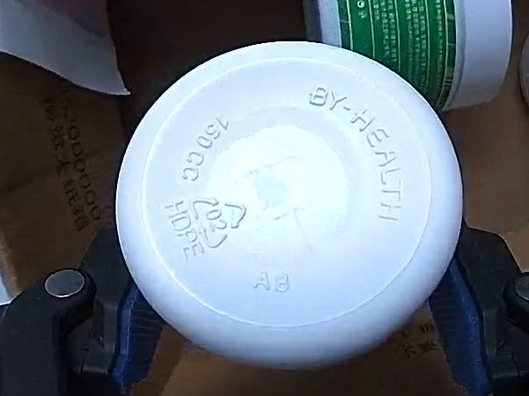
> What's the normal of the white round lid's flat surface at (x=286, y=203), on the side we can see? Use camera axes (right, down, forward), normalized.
[-0.06, -0.23, -0.97]
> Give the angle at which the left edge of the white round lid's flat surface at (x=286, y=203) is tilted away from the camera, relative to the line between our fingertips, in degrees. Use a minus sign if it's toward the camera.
1
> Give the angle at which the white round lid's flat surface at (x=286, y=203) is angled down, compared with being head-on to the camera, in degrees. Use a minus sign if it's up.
-13
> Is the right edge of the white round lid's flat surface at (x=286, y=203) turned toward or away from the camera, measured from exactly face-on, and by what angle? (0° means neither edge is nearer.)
toward by 2°
